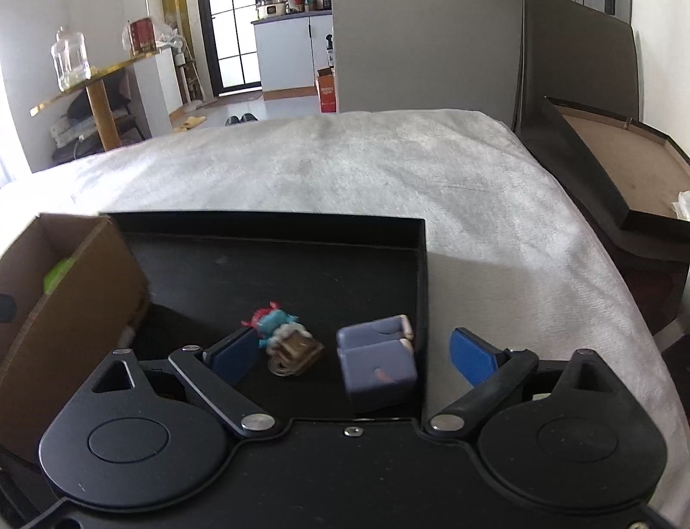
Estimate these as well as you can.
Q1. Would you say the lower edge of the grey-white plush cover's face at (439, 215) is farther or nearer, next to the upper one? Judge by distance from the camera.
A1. Nearer.

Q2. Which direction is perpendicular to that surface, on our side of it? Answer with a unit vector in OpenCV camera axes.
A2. (-0.11, -0.72, -0.68)

